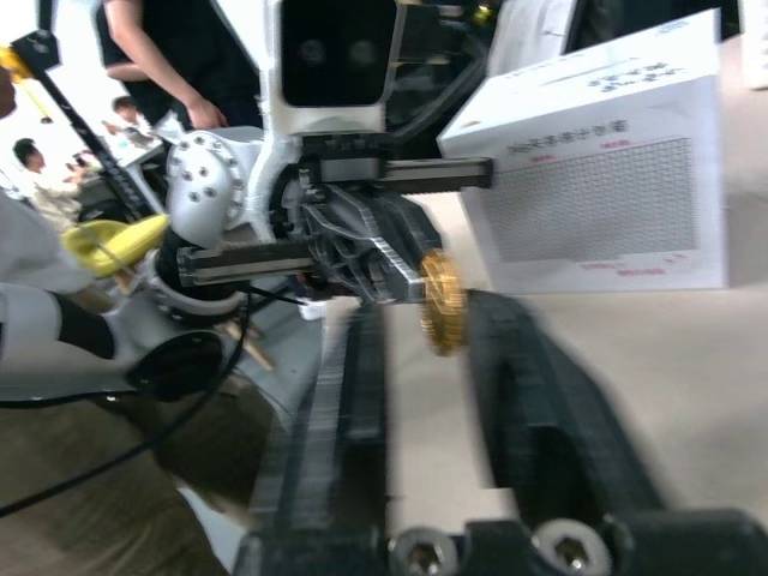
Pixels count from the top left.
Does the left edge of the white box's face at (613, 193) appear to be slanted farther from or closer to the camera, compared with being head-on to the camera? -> Farther
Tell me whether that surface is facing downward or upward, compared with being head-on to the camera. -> Down
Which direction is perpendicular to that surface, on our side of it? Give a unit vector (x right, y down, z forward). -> (-0.57, 0.56, -0.60)
